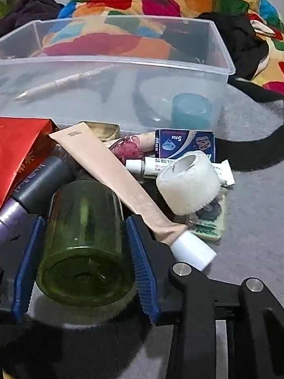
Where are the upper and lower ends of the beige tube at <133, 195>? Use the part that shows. <61, 122> and <204, 268>
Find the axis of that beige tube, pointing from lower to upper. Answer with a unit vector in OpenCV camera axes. x=-0.67, y=-0.65, z=0.36
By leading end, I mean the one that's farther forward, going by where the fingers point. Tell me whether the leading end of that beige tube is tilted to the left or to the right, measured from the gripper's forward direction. left
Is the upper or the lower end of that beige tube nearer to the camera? lower
